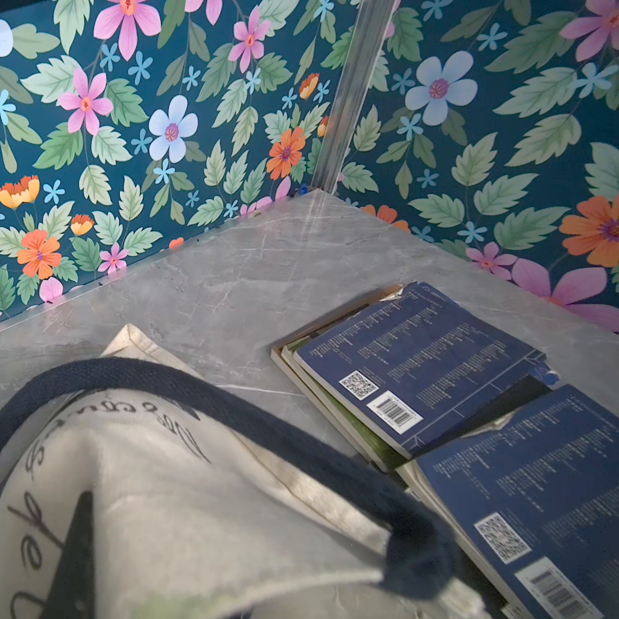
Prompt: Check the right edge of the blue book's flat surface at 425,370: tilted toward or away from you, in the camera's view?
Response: away

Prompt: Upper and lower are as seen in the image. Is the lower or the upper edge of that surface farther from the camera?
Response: upper

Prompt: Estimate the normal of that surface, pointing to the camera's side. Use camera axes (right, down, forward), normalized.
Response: [0.21, -0.70, -0.69]

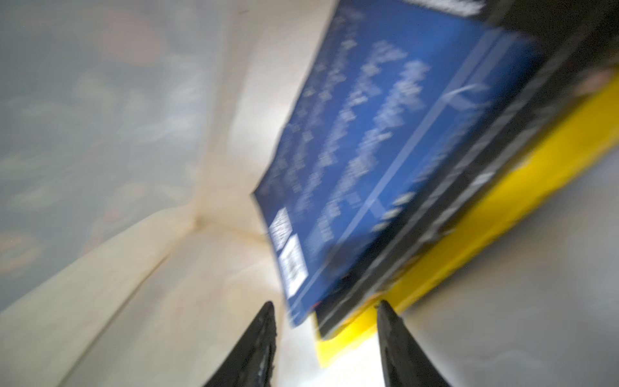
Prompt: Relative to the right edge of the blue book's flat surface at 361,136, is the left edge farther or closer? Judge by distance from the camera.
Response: farther

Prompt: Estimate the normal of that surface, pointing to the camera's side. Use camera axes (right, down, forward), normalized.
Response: [-0.80, -0.09, -0.59]

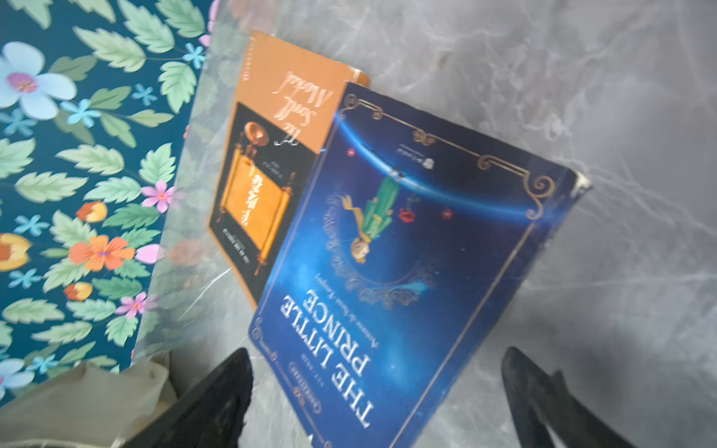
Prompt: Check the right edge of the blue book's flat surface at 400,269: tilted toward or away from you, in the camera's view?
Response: toward

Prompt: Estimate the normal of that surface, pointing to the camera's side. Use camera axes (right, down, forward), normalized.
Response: [-0.60, -0.06, -0.80]

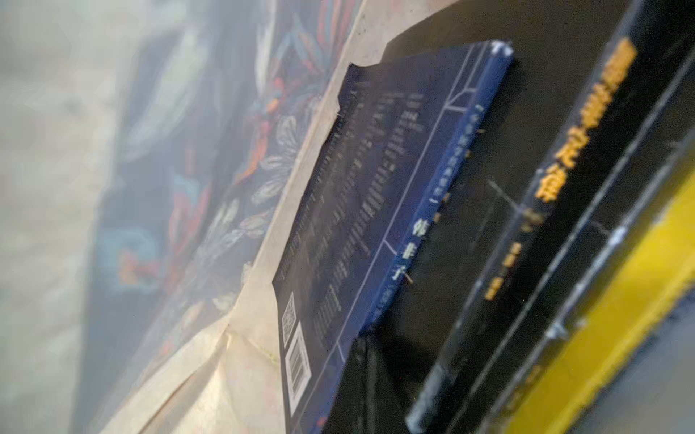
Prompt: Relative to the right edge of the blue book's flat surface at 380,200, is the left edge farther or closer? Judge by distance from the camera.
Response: farther

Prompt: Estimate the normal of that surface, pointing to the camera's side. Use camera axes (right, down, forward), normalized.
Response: [-0.82, -0.28, -0.51]

